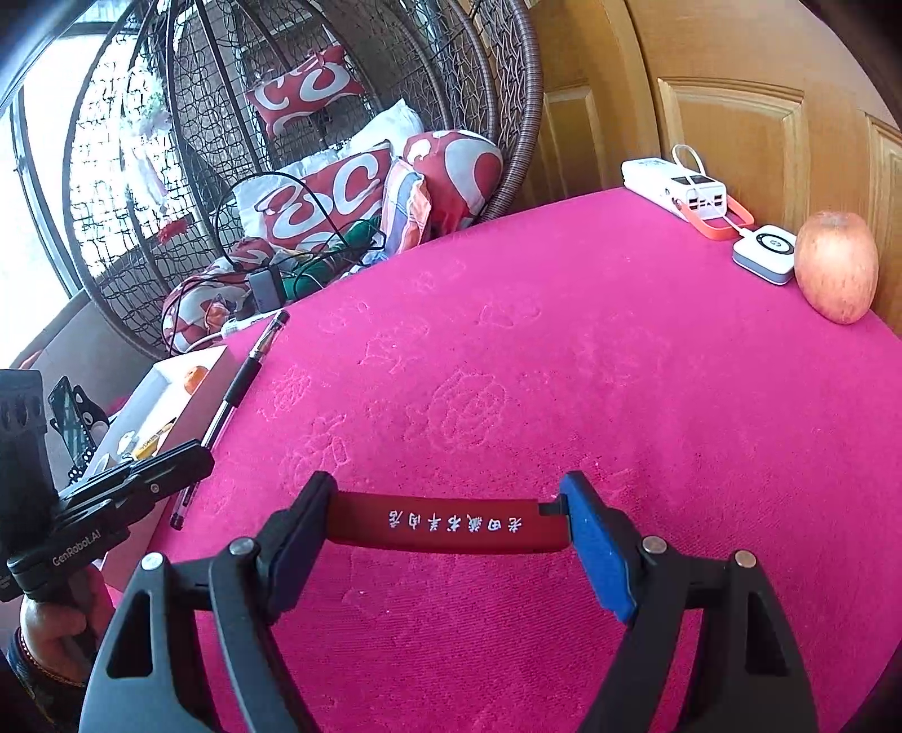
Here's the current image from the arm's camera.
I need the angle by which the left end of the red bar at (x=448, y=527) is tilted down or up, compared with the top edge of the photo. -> 3° up
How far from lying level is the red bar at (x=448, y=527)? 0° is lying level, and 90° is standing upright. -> 19°
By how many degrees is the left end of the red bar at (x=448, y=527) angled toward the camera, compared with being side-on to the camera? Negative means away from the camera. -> -1
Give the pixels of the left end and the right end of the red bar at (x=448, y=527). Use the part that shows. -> (x=327, y=515) and (x=570, y=528)
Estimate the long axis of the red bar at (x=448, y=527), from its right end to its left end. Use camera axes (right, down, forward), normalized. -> x=-1.00, y=-0.04, z=0.03
